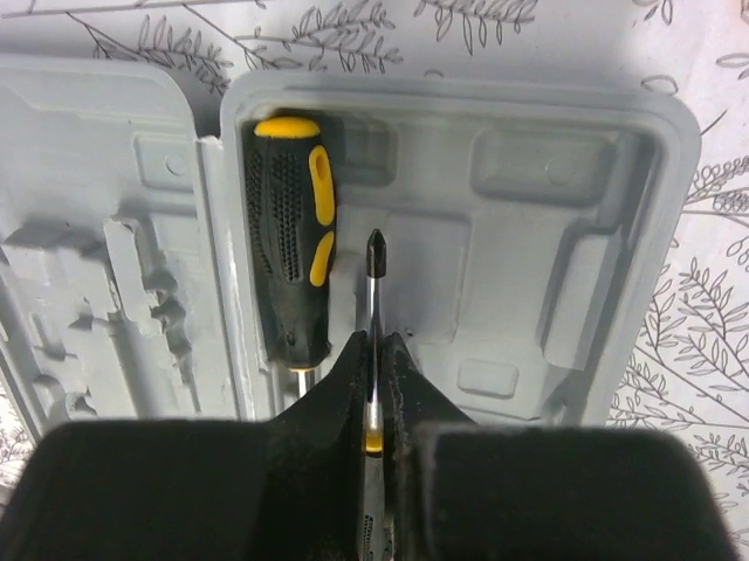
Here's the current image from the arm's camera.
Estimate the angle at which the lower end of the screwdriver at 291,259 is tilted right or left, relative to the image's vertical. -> 1° right.
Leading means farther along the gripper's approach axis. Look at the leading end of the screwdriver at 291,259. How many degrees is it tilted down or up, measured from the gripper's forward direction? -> 72° up.
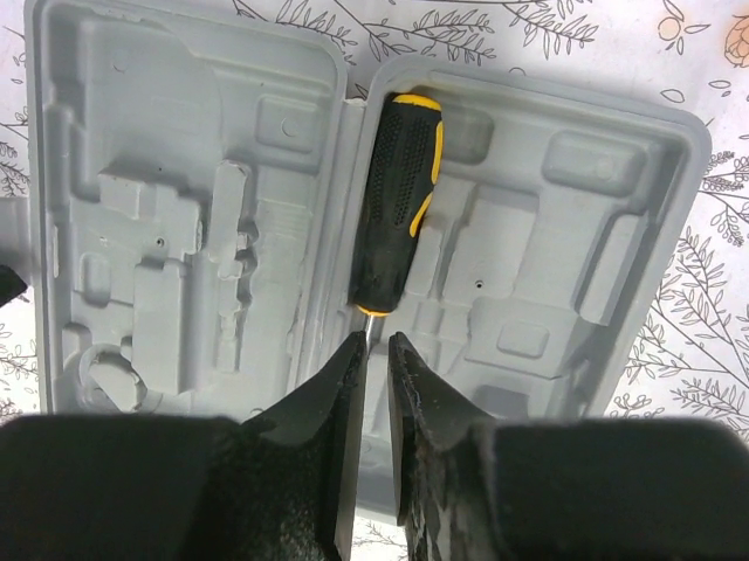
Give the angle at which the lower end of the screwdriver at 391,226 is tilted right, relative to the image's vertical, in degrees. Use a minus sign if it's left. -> -14
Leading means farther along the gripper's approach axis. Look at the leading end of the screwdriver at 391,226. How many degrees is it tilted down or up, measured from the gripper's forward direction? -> 61° up.
